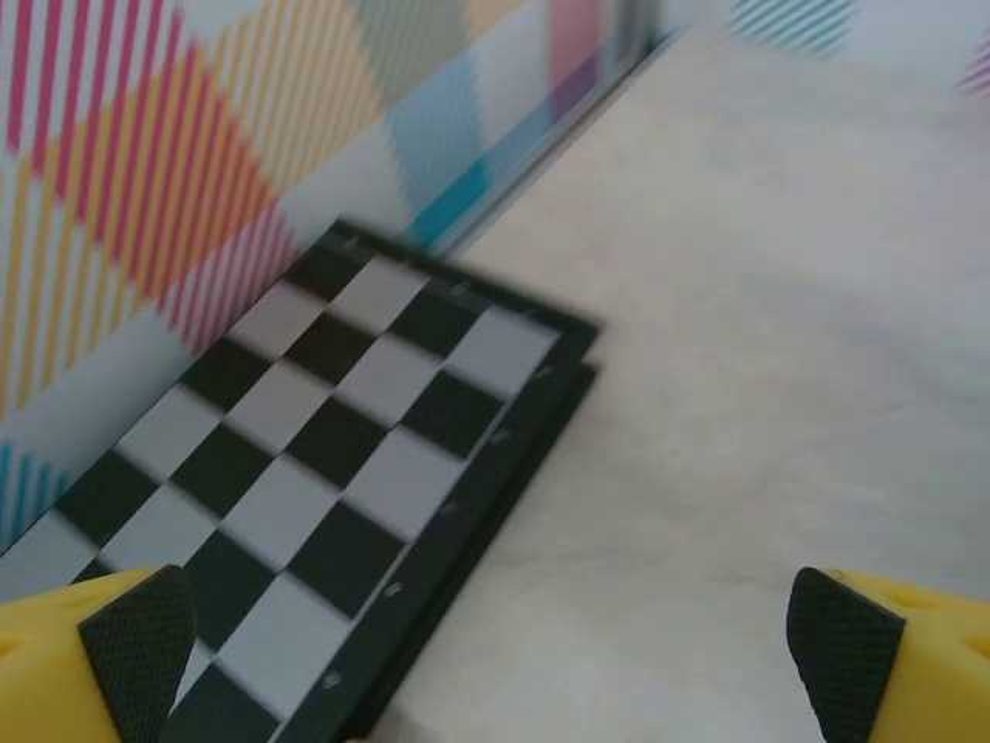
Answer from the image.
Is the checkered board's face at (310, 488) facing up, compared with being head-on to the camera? yes
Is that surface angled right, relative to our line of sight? no
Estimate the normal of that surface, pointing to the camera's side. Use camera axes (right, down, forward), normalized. [-0.11, -0.55, -0.83]
